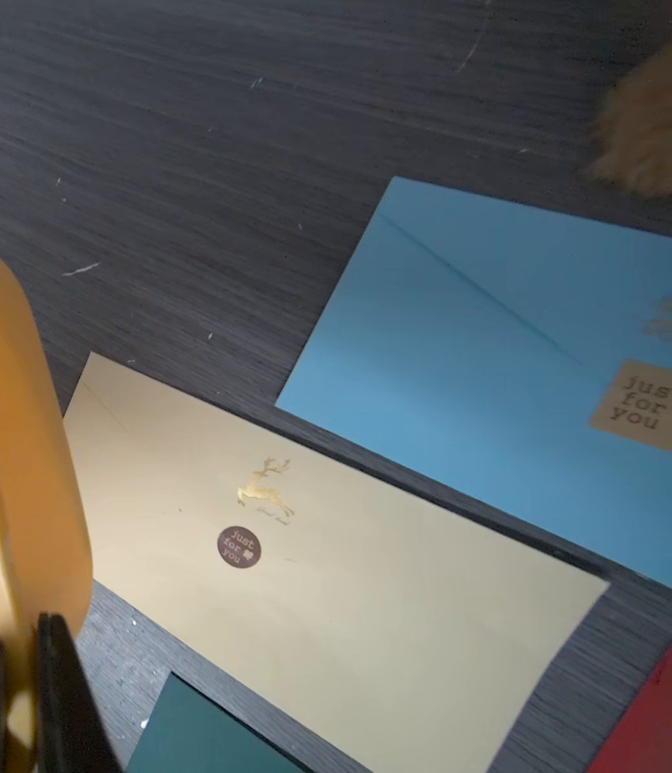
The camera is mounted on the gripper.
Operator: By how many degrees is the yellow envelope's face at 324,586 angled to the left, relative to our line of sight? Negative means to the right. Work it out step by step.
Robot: Normal (right, down, forward): x=0.14, y=-0.05, z=-0.99
Result: -5
